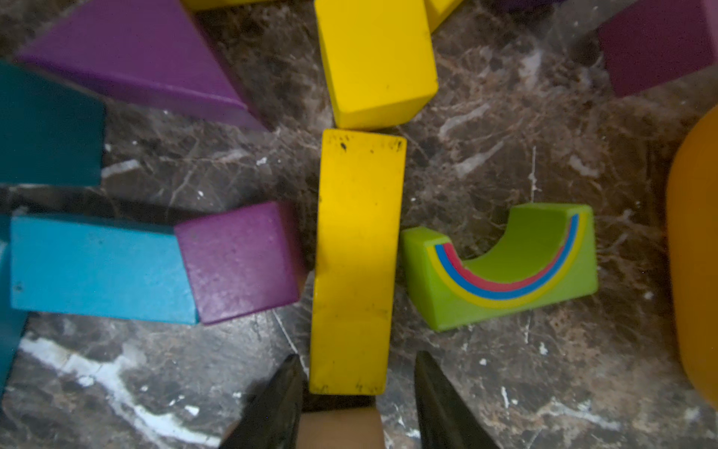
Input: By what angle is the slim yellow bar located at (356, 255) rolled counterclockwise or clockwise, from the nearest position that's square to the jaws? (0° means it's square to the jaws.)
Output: Clockwise by 2°.
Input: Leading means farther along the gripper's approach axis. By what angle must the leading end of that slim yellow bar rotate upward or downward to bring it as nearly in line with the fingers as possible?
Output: Turn it downward by 70°.
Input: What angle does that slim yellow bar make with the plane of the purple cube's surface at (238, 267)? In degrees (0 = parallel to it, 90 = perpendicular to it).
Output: 0°.
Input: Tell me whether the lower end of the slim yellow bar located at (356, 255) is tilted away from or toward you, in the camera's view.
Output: Away from me.
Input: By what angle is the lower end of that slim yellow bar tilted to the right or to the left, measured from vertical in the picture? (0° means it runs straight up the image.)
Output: To the left by 2°.
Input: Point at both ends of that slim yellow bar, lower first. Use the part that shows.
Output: (351, 395) and (360, 130)
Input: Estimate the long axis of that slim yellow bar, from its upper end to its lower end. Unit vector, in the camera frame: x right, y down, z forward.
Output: (-0.03, 0.99, 0.11)
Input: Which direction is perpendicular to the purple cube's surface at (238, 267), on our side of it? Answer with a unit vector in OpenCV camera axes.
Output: (0.12, 0.12, -0.98)
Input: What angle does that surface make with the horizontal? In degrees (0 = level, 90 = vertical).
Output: 2°.
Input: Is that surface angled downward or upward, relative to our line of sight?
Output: Downward.
